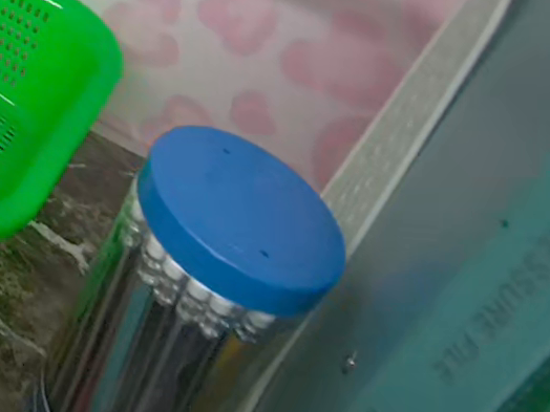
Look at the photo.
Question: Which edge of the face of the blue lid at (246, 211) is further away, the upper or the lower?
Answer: the upper edge

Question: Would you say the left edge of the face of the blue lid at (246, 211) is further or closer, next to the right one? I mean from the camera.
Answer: closer

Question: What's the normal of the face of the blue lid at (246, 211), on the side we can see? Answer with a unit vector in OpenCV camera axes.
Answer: x=0.48, y=-0.66, z=-0.58

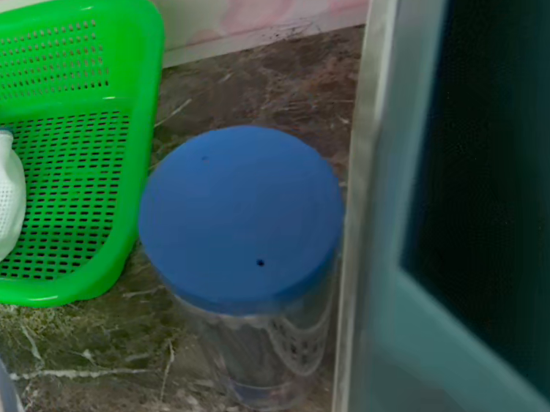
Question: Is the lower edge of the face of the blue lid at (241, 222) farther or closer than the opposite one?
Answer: closer

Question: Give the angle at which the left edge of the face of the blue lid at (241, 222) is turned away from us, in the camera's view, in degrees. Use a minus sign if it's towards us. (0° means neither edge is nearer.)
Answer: 3

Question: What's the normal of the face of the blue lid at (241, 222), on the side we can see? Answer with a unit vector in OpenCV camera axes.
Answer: x=0.00, y=-0.46, z=-0.89

